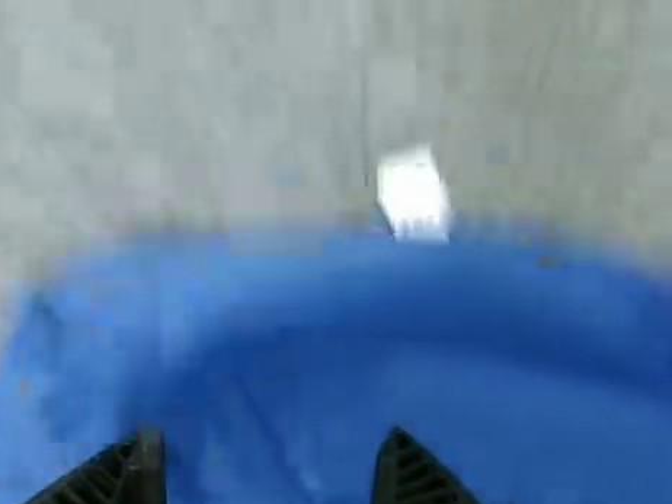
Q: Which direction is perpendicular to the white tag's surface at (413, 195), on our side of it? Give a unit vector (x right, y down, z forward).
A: (0.27, -0.09, -0.96)
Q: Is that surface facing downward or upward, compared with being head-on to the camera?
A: Up
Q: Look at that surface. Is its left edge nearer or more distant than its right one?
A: Nearer
